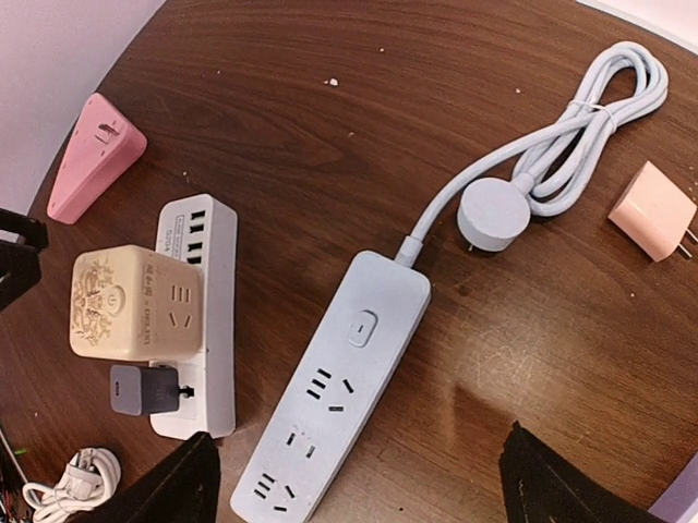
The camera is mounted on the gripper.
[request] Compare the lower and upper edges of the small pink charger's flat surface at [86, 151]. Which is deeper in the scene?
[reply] the upper edge
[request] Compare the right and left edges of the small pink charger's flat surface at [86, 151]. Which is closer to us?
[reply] the right edge
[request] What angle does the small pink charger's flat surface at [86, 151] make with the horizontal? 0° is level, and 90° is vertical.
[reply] 1 degree
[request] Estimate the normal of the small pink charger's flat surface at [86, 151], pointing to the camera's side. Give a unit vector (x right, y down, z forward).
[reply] (-0.27, -0.23, -0.94)
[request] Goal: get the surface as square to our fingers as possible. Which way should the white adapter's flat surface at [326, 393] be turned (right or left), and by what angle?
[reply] turn it right by 18 degrees
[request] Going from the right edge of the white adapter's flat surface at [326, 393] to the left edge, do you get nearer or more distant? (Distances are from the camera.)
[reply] more distant
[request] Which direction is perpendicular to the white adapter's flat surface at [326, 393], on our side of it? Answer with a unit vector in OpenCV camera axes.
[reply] (-0.28, -0.25, -0.93)
